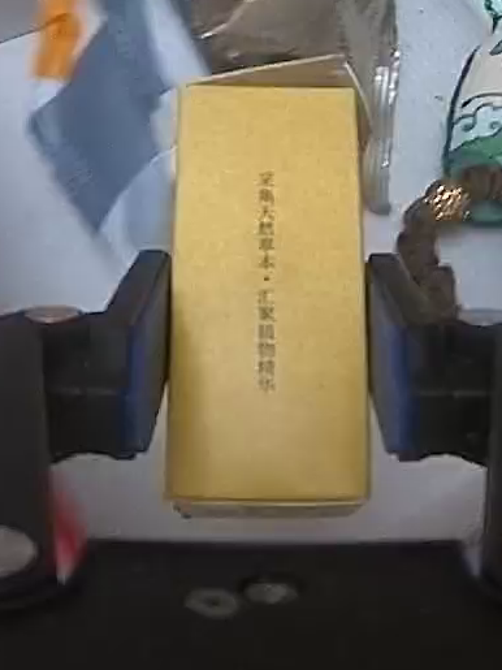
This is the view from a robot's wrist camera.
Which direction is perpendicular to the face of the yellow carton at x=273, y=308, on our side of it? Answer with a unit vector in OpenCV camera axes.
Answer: (0.00, -0.24, -0.97)
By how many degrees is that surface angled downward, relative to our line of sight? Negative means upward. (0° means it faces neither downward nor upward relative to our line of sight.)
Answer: -16
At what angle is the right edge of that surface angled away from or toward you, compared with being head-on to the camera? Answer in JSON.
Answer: {"direction": "away", "degrees": 1}
